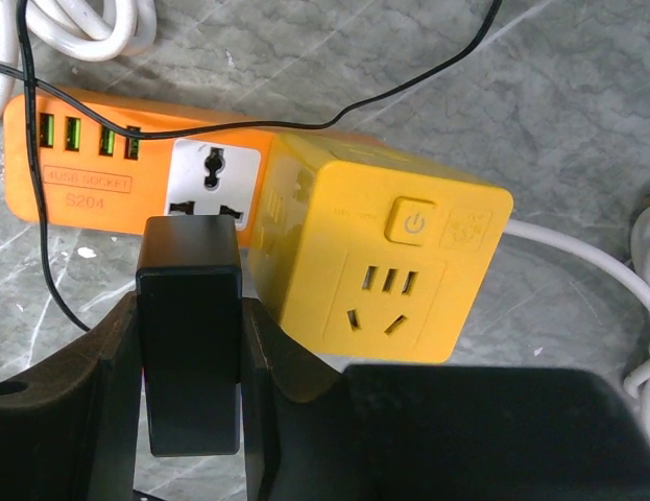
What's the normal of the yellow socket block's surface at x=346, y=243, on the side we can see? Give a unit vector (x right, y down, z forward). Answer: [0.29, 0.38, -0.88]
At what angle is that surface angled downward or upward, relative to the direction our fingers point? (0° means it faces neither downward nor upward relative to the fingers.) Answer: 28 degrees upward
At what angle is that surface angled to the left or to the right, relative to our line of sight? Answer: 21 degrees to the right
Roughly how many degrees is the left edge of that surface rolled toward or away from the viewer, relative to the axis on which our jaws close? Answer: 5 degrees toward the viewer
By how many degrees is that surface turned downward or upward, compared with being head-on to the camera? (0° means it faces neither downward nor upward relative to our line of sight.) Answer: 23 degrees downward
